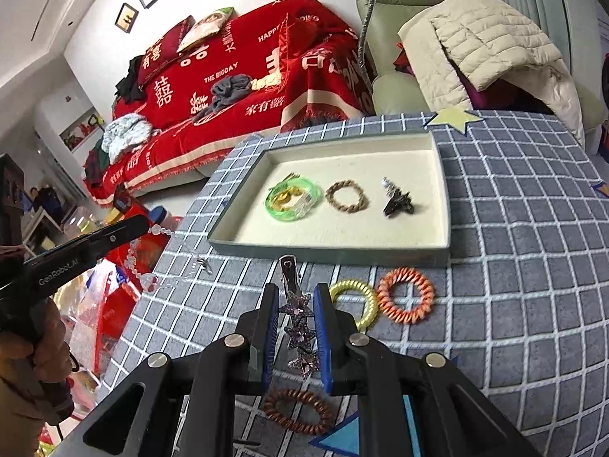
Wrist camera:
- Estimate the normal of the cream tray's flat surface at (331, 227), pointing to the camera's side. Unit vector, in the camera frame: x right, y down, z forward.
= x=-0.33, y=-0.64, z=-0.69
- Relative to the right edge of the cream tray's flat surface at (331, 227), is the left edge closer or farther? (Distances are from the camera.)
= Farther.
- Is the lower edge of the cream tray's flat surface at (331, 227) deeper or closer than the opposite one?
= Closer.
